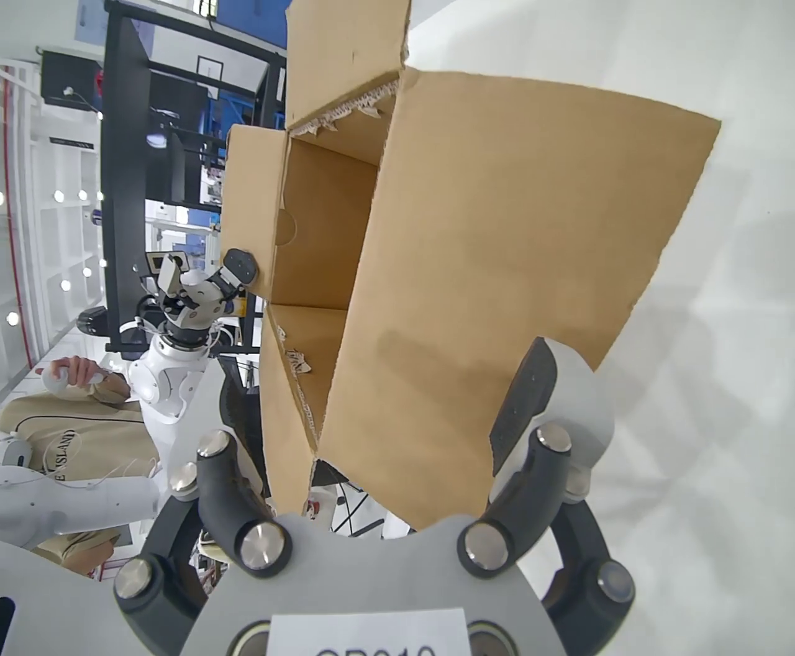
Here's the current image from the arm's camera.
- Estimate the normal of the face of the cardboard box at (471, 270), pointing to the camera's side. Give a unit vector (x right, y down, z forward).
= [-0.44, 0.22, -0.87]
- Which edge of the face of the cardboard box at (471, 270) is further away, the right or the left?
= Left.
